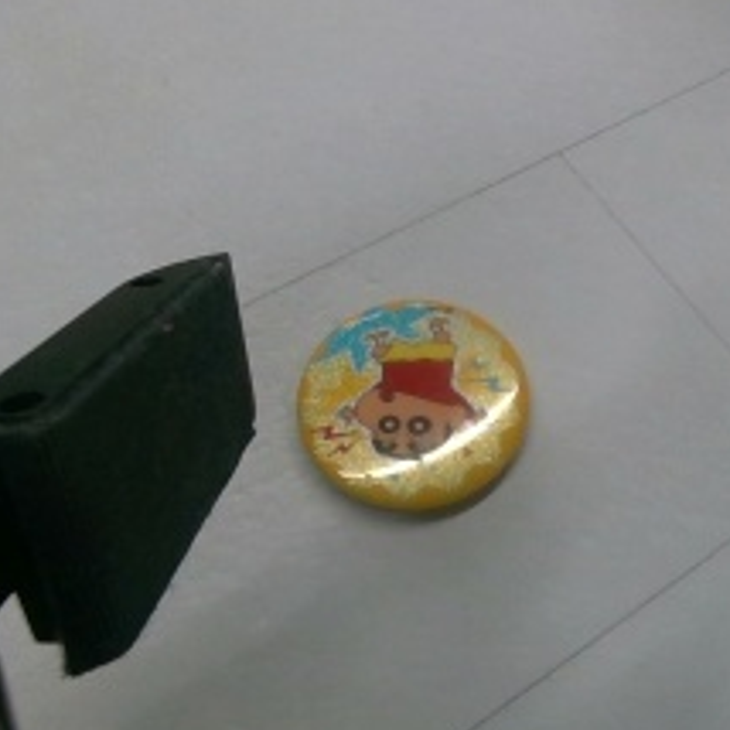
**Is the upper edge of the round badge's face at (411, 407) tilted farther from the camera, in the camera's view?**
yes

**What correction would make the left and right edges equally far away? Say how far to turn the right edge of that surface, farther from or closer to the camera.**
turn it 4° farther from the camera

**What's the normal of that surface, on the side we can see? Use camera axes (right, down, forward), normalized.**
[-0.12, -0.45, -0.88]

